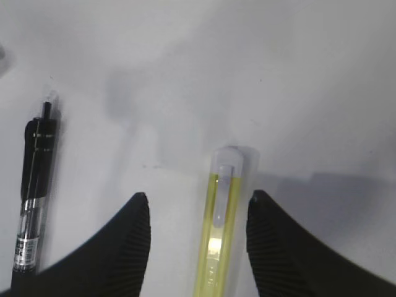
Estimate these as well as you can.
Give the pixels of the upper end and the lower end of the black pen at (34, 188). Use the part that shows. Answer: (44, 101) and (23, 285)
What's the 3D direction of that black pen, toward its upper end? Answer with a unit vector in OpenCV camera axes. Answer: x=0.16, y=-0.98, z=-0.12
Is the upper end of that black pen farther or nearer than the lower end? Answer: nearer
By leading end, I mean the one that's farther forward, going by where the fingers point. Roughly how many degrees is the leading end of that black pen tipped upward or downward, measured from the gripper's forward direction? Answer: upward by 71 deg
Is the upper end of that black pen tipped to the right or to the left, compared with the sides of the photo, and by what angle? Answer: to the right by 7 deg
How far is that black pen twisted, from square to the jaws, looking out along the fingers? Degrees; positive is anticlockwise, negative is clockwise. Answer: -10
